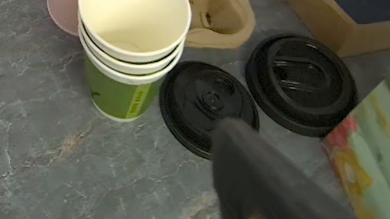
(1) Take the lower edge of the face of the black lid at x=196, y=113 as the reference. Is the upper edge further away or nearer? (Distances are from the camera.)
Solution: further away
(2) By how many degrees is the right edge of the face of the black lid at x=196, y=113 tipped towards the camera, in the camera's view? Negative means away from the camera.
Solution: -16
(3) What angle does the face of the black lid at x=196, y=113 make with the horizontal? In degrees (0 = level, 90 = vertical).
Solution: 3 degrees
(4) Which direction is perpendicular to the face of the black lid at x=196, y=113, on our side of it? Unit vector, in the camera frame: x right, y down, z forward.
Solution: x=0.24, y=-0.47, z=-0.85
